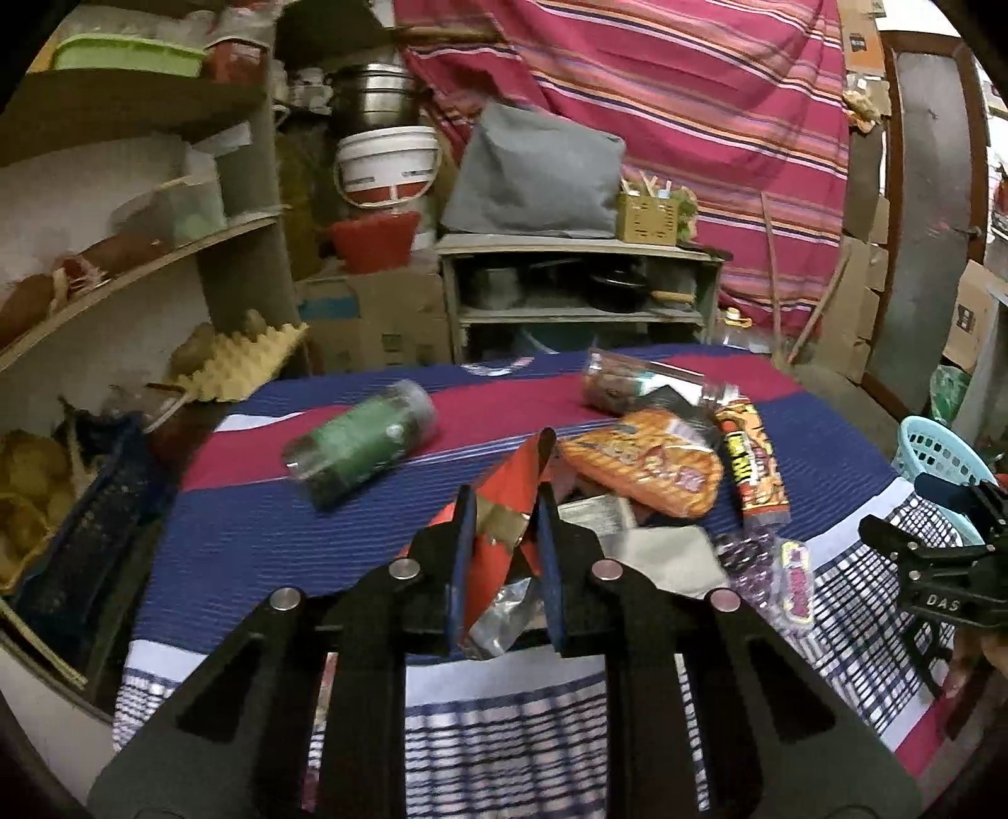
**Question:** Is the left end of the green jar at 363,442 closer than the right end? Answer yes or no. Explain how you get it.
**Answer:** Ends: left 298,489; right 429,396
Axis, right to left (right, down, forward): (-0.61, 0.51, -0.61)
Result: yes

